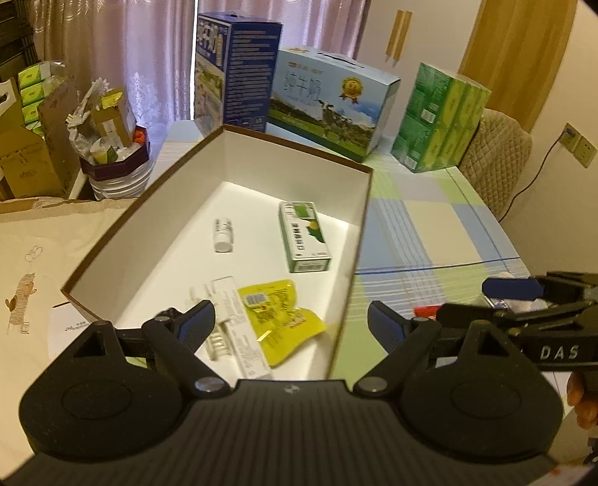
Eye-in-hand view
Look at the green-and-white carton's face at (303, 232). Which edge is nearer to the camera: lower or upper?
The lower edge
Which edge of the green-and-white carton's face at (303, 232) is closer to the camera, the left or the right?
The left edge
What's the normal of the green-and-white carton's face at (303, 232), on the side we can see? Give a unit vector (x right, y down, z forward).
[0.17, -0.63, -0.76]
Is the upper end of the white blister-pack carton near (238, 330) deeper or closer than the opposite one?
Deeper
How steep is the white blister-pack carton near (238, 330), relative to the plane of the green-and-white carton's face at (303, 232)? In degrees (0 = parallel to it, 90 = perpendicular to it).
0 degrees
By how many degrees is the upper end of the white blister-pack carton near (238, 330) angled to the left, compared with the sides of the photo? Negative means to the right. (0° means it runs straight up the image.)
21
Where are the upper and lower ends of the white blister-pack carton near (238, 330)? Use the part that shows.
(220, 278) and (259, 381)
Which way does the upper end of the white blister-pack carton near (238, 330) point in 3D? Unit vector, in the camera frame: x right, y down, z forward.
[-0.42, -0.74, 0.52]
